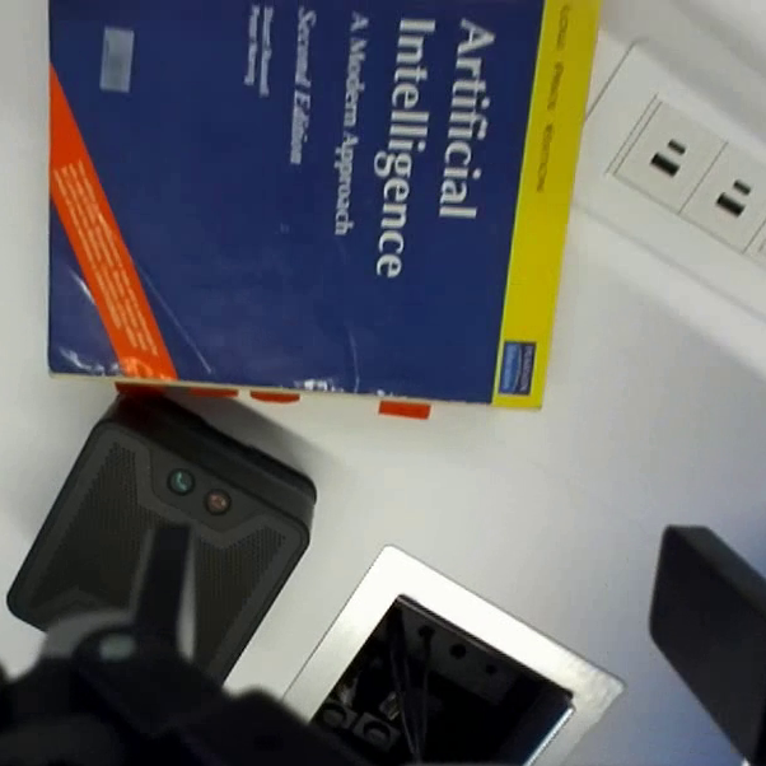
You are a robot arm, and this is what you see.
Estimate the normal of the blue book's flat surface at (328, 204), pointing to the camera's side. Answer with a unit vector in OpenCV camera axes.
[0.06, 0.16, -0.99]

